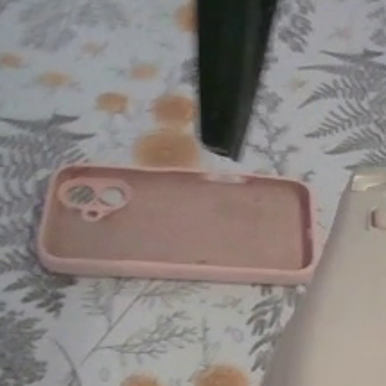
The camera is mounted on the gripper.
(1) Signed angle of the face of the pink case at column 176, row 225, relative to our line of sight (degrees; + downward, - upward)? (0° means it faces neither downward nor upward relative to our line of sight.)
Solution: -43
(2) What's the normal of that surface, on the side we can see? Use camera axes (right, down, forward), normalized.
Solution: [0.01, -0.71, -0.71]
